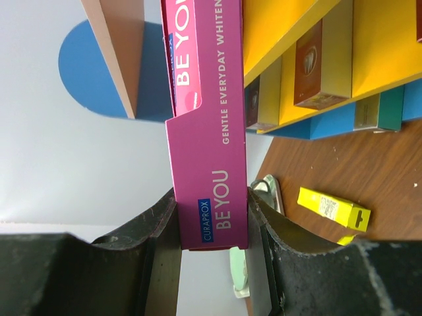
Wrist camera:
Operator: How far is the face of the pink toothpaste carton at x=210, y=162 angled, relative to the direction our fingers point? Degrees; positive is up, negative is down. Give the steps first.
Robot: Normal (right, down, forward): (0.01, 0.25, -0.97)
Fingers: (0.01, -0.76, 0.65)
Result: 35
